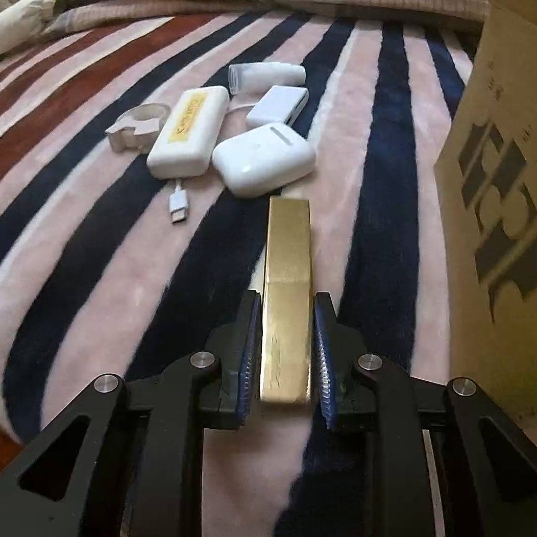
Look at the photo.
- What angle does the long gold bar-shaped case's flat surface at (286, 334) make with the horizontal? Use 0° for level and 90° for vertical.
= 6°
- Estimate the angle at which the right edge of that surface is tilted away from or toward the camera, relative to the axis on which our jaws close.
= 0°
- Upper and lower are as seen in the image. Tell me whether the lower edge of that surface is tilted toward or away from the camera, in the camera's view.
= toward the camera
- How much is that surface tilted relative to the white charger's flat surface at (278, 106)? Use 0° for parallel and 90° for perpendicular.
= 5°
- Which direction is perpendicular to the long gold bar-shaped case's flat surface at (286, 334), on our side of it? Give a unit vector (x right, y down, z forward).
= (-0.03, -0.42, -0.91)
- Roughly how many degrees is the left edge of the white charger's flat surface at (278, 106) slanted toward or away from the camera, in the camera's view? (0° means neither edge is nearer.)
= 5° away from the camera
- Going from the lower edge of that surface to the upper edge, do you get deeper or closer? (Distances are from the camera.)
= deeper
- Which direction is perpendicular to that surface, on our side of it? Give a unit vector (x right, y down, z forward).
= (-0.07, -0.50, -0.87)
